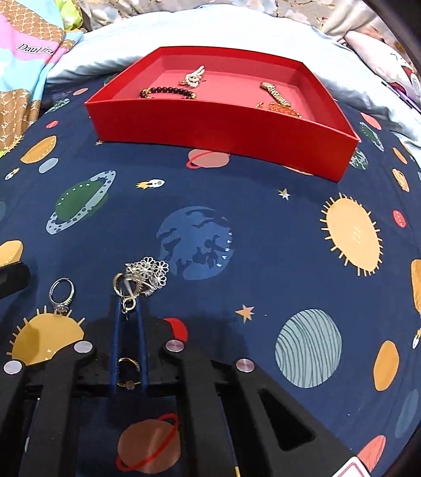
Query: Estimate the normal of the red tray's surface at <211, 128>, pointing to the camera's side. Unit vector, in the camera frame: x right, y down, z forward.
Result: (-0.23, 0.85, -0.48)
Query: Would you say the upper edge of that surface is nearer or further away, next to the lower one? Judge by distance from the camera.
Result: Nearer.
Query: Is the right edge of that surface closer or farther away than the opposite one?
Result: Closer.
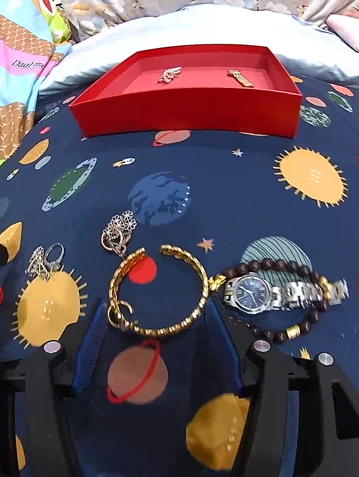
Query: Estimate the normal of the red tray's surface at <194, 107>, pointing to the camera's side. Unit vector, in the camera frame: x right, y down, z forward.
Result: (-0.20, 0.87, -0.44)
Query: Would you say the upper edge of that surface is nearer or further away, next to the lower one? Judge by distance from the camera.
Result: Nearer.
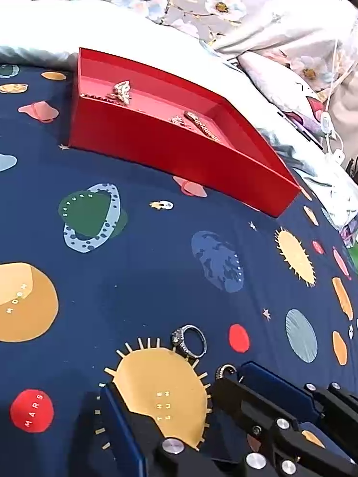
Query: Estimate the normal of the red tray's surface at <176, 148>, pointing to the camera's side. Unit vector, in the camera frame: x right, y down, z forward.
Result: (0.14, 0.77, -0.63)
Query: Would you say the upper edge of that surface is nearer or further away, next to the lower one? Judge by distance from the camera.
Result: Nearer.
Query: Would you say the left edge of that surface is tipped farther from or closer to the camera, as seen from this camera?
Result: Closer.
